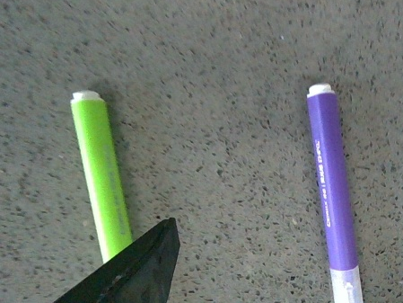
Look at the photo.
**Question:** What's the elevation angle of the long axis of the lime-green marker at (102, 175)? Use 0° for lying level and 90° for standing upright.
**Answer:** 2°

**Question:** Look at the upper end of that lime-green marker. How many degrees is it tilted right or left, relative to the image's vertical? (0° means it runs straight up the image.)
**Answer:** 11° left

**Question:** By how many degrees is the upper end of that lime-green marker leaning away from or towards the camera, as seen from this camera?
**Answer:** 3° away

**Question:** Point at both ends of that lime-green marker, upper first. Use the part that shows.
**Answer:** (85, 90) and (118, 258)

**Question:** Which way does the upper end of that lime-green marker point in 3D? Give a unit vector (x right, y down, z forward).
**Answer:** [-0.19, -0.98, 0.07]

